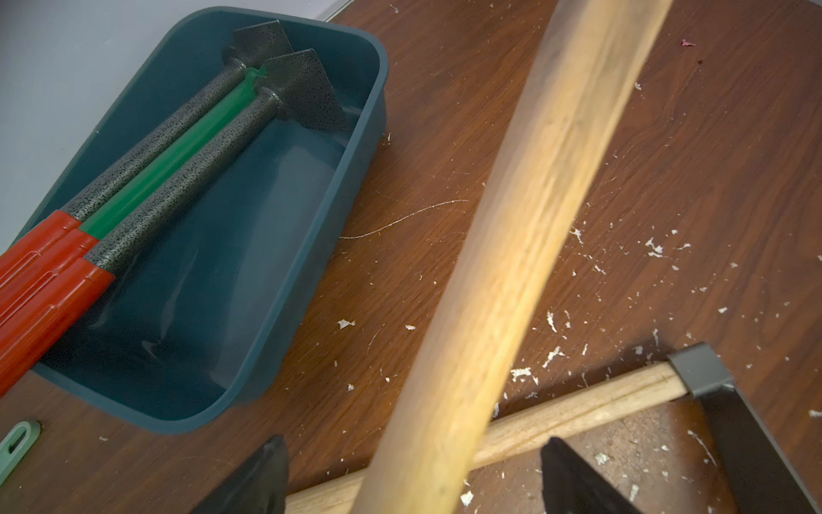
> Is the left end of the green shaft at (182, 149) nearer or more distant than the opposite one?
Nearer
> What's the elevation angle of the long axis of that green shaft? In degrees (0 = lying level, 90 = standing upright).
11 deg
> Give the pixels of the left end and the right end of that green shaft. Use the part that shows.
(88, 234) and (263, 76)
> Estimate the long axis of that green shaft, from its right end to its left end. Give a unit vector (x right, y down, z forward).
x=-0.39, y=0.77, z=-0.50
